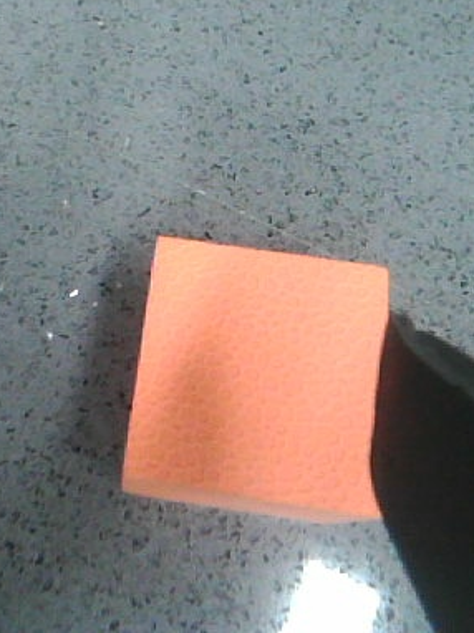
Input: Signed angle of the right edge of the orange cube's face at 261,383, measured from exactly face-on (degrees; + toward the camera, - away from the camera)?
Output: -9
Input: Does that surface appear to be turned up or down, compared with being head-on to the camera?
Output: Up
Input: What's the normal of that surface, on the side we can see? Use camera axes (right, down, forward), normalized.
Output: [0.13, -0.27, -0.95]
